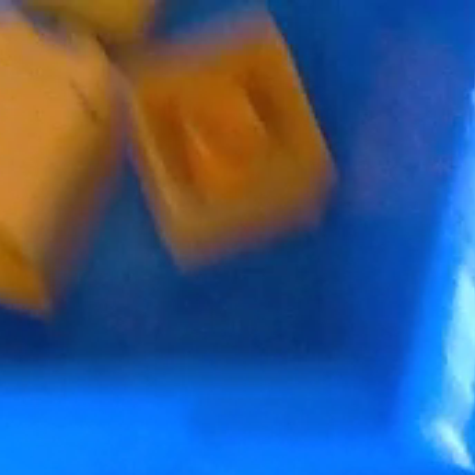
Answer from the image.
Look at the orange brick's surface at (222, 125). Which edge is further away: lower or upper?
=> The upper edge.
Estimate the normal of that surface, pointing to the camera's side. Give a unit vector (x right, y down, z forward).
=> (0.07, -0.32, -0.94)
